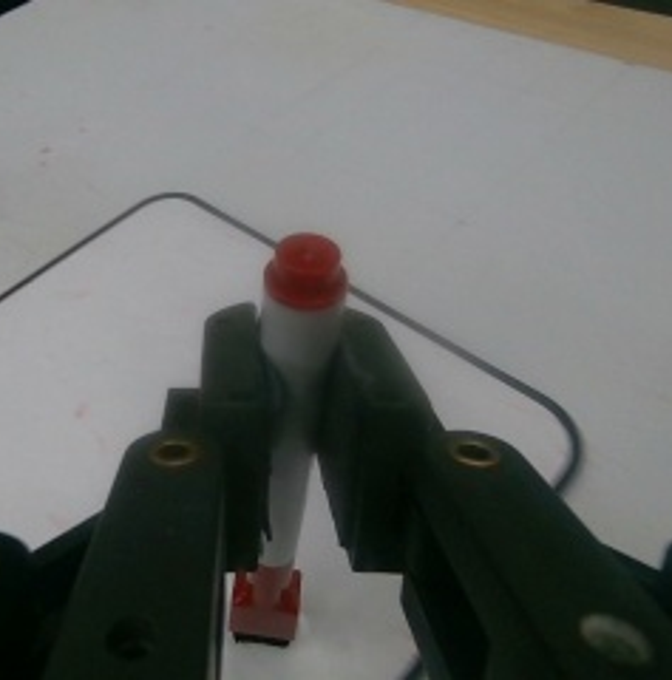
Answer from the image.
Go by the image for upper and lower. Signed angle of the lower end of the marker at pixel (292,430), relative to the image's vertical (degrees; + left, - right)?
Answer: 5
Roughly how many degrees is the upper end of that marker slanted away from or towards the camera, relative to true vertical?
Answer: away by 20°
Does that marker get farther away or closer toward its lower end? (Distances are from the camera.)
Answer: farther away
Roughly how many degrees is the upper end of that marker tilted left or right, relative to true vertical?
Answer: right by 11°
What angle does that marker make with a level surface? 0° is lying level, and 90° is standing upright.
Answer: 68°
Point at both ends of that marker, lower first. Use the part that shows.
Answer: (273,644) and (309,233)
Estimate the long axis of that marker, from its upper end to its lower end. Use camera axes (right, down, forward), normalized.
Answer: [-0.10, 0.87, 0.49]
